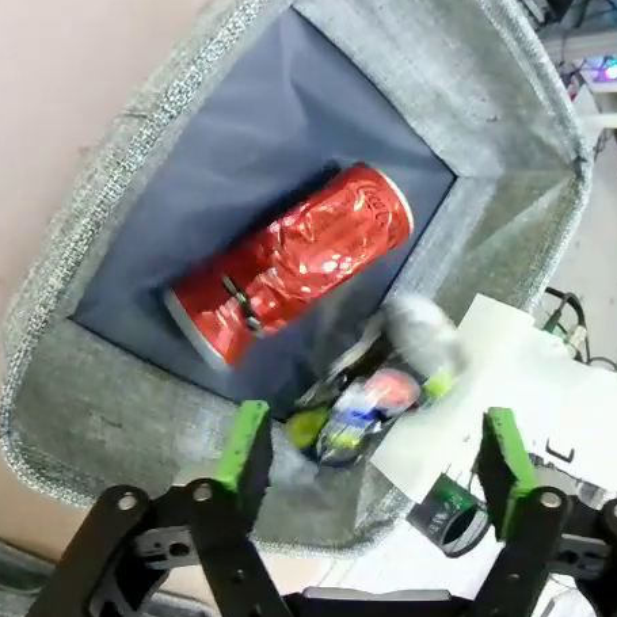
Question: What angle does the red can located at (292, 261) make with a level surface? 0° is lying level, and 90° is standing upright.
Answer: 9°

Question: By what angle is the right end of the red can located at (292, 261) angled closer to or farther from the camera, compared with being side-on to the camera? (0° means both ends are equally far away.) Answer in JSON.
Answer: {"direction": "farther", "degrees": 7}

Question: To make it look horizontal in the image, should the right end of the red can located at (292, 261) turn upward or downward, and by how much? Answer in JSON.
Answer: {"turn": "down", "degrees": 34}

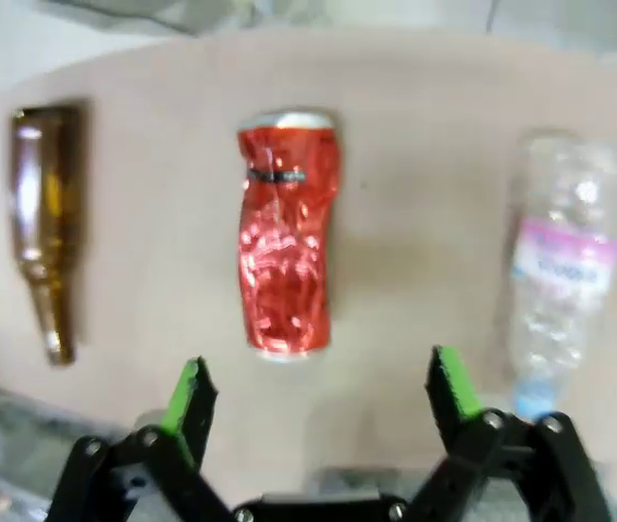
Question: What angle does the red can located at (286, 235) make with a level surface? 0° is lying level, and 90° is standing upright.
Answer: 3°

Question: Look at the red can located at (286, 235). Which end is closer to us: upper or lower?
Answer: Upper

